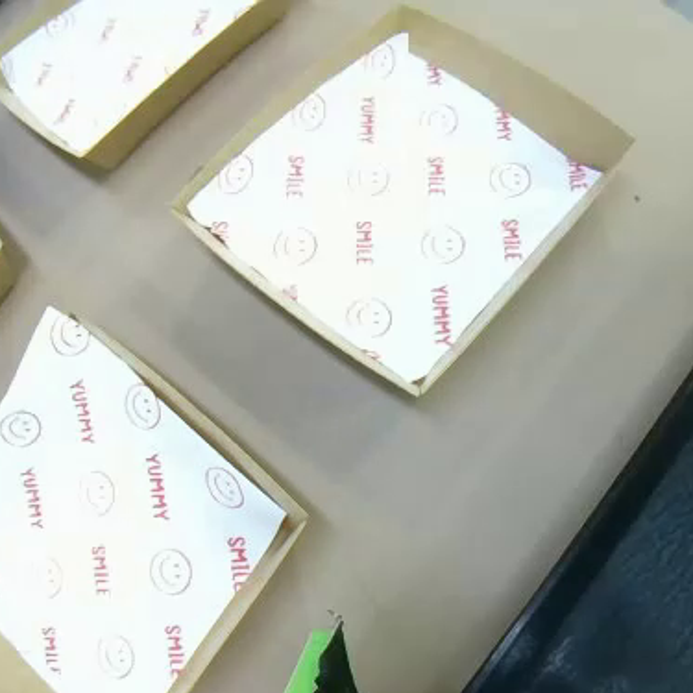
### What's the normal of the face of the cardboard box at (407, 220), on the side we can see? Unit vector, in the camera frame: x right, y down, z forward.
(-0.11, -0.31, -0.94)

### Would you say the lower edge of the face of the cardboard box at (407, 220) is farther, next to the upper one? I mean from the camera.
No

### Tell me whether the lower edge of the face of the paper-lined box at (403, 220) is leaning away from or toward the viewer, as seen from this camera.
Toward the viewer

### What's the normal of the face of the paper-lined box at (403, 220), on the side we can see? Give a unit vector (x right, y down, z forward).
(-0.11, -0.31, -0.94)

